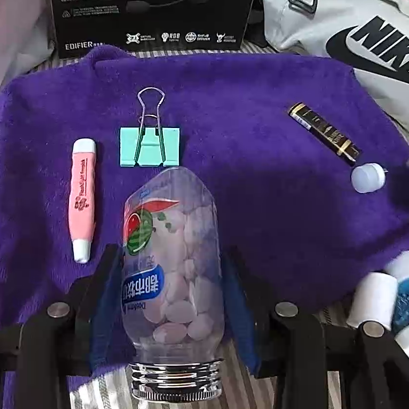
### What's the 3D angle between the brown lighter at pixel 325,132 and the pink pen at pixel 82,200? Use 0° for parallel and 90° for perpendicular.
33 deg

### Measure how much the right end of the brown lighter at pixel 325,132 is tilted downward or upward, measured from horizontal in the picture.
Down by 40 deg

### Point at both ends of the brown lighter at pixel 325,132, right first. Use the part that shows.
358,161 and 291,105

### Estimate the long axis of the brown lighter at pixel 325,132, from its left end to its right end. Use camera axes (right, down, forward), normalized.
[0.68, 0.68, -0.26]

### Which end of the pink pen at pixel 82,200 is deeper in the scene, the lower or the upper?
Upper

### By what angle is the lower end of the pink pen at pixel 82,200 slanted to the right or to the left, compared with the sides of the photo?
Left by 2 deg

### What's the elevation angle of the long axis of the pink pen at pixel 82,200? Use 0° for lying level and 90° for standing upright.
1 deg

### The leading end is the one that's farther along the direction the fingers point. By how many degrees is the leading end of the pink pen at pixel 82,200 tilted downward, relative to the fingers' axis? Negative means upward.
-41

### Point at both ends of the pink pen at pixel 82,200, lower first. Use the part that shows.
81,263 and 85,138

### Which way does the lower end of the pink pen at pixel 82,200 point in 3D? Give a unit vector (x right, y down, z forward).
[0.18, 0.88, -0.45]

